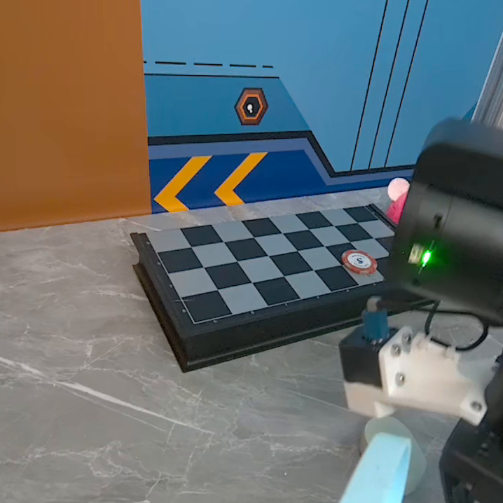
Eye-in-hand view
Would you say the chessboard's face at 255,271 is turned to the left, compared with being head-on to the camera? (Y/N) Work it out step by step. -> Normal (right, down, forward): x=0.10, y=-0.84, z=-0.53
Result: N
